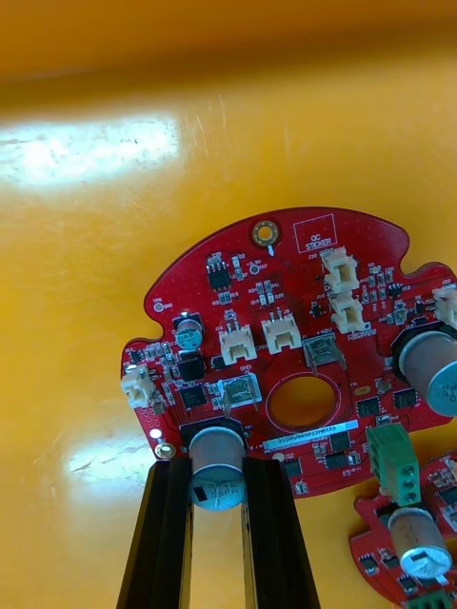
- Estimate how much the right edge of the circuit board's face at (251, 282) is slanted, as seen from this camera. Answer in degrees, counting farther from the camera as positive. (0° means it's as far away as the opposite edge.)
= 7
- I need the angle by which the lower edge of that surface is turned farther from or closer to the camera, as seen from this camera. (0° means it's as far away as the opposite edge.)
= farther by 15°
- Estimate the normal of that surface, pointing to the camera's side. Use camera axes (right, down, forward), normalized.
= x=0.06, y=0.31, z=-0.95
